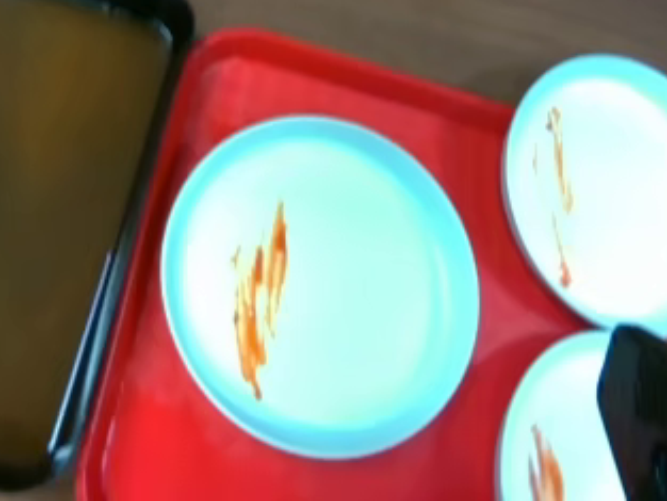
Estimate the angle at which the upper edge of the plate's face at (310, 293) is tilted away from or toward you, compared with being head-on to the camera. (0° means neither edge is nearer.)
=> 9 degrees away.
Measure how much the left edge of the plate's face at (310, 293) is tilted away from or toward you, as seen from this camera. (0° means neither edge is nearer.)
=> 20 degrees toward.
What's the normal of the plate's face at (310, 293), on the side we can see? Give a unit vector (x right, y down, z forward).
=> x=0.37, y=-0.21, z=-0.91
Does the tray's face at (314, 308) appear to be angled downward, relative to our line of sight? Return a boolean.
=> False
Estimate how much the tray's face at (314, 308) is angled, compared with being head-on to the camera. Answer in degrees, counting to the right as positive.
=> 20
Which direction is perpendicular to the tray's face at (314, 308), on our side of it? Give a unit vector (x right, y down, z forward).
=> x=0.36, y=-0.22, z=-0.91
